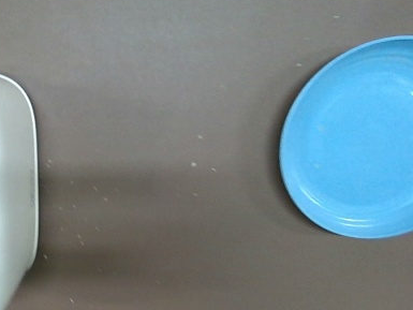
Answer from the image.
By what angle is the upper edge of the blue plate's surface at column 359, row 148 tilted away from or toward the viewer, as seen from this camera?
10 degrees toward

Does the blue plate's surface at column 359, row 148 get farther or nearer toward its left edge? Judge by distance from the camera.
nearer

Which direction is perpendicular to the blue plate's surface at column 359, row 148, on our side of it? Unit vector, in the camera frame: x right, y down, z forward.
[0.25, 0.15, -0.96]

